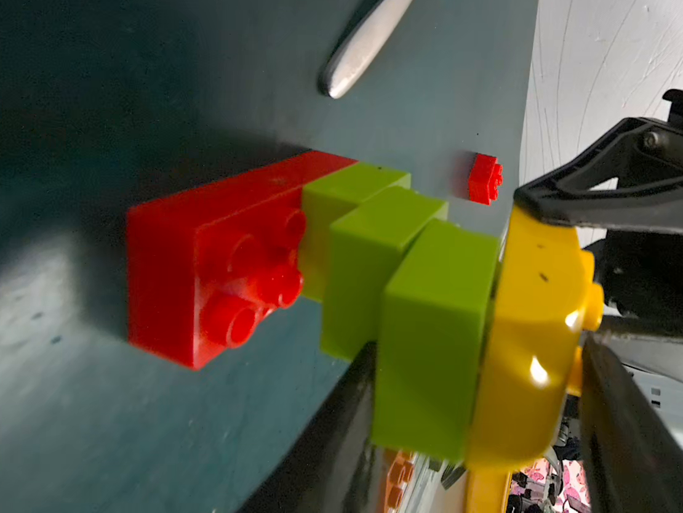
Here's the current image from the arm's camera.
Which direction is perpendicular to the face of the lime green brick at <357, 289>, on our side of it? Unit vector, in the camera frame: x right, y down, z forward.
[-0.49, 0.38, -0.79]
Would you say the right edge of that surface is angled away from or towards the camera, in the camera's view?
towards the camera
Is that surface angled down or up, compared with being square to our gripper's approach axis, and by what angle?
19° up
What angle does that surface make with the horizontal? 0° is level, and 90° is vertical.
87°
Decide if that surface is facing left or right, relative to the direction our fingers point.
left
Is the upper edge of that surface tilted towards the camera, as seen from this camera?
yes
